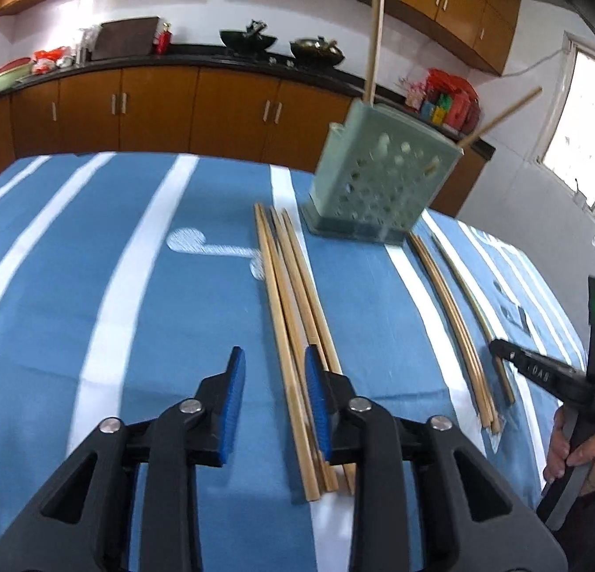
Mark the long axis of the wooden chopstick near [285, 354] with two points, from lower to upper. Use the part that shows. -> [313, 500] and [257, 204]
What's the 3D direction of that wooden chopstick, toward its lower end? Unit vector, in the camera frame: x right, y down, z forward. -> [0.20, 0.75, -0.64]
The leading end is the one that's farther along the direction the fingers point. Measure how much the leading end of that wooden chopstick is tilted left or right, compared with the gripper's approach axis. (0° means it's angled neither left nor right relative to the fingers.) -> 10° left
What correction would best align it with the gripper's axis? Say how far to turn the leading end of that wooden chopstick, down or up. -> turn it 33° down
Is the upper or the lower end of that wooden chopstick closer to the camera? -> lower
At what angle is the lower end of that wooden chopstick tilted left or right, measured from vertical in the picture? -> 11° right
